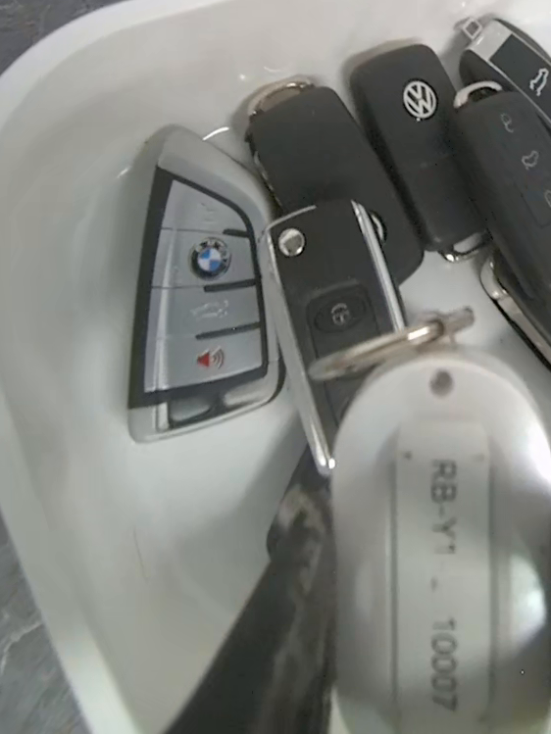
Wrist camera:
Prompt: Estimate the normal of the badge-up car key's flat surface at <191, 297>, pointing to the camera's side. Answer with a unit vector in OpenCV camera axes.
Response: (0.16, -0.01, -0.99)

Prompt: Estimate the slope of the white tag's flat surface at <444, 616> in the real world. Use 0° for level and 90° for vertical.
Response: 27 degrees

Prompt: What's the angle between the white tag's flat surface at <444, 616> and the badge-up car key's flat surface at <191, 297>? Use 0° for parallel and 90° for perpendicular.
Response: 27 degrees

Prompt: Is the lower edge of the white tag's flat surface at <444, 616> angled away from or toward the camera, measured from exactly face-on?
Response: away

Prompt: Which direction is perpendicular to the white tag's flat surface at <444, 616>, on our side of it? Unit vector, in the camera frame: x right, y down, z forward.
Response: (-0.26, 0.20, -0.94)

